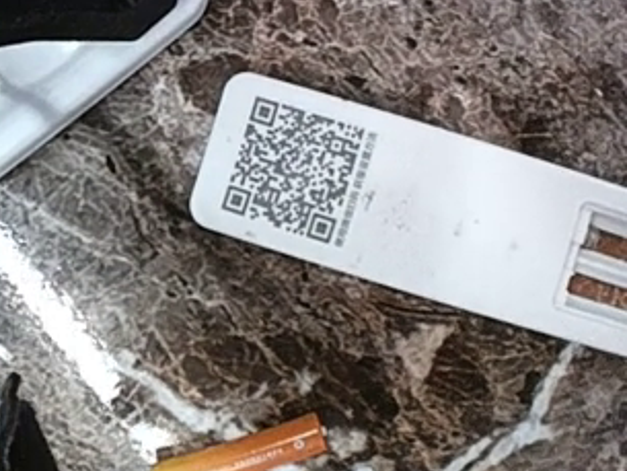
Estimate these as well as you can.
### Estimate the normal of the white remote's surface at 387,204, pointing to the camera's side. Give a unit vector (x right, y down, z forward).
[0.09, 0.08, -0.99]

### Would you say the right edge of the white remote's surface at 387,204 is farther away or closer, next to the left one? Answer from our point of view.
Farther away

